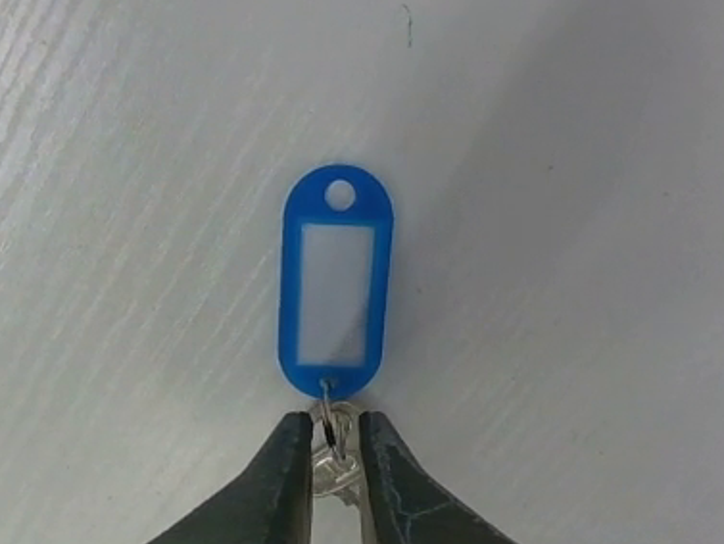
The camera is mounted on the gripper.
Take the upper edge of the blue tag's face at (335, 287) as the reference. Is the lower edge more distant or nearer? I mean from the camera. More distant.
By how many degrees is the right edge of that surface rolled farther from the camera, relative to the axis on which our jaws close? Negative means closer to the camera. 6
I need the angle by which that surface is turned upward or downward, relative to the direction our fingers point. Up by 31°.
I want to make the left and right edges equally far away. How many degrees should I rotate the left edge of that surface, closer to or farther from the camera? Turn it farther from the camera by 6°.
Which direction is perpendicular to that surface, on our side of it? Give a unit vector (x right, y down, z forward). [0.13, 0.25, -0.96]
